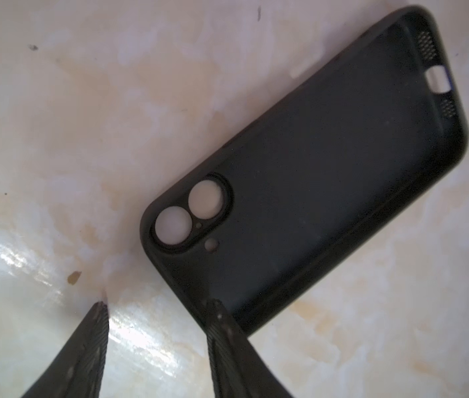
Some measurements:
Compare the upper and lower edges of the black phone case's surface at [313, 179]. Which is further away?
lower
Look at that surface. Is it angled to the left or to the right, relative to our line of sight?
right
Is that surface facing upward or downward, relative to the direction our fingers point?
up
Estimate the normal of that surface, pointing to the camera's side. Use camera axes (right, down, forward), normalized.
x=0.46, y=0.20, z=-0.87
